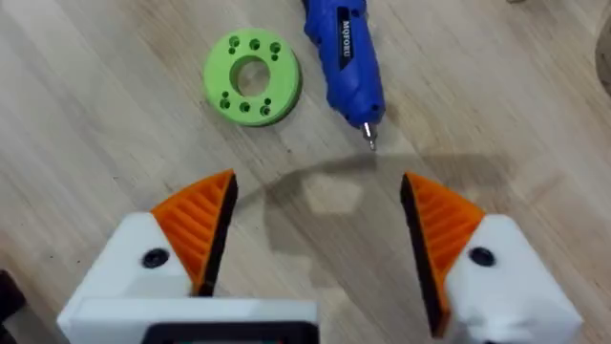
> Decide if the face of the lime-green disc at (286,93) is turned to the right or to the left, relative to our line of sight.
left
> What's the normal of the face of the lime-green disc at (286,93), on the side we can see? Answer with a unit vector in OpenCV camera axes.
(-0.10, 0.06, -0.99)
